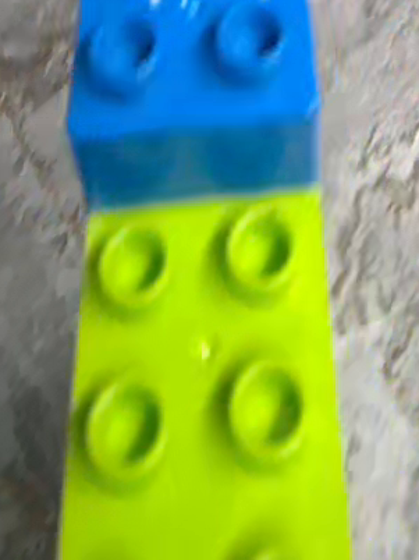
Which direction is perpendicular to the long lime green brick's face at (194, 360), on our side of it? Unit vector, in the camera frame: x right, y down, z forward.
(-0.09, -0.33, -0.94)

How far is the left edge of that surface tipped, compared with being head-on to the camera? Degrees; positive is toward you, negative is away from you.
-6

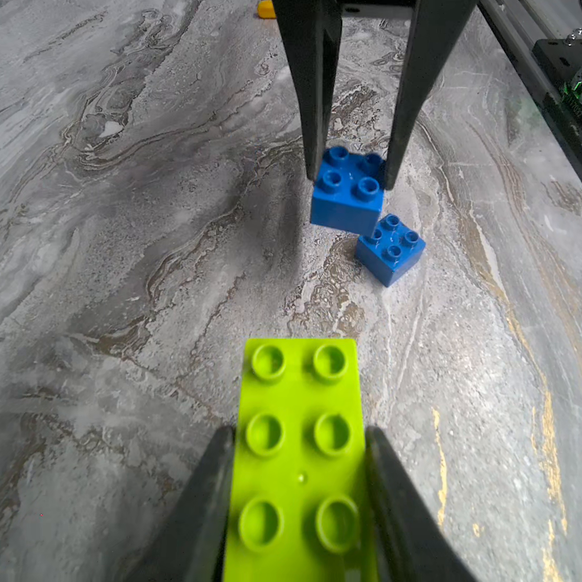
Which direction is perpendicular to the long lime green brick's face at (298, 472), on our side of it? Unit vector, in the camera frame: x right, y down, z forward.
(-0.03, -0.52, -0.85)

